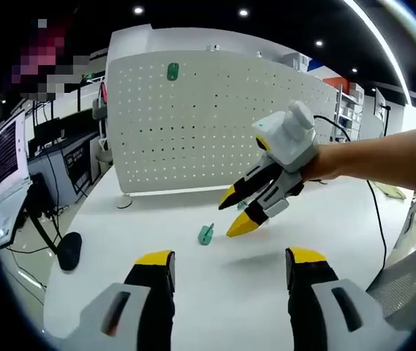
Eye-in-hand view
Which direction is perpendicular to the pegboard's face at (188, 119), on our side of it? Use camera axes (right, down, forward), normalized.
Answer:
x=0.18, y=0.44, z=-0.88
